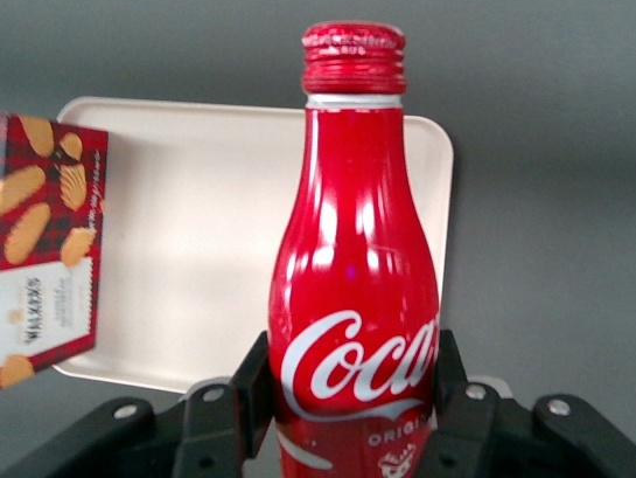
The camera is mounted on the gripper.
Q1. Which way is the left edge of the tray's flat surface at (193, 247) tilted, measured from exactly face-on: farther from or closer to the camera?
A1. Farther.

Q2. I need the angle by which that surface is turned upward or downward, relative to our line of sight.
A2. Down by 5°.

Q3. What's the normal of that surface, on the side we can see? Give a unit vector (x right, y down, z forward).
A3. [-0.25, 0.07, -0.96]

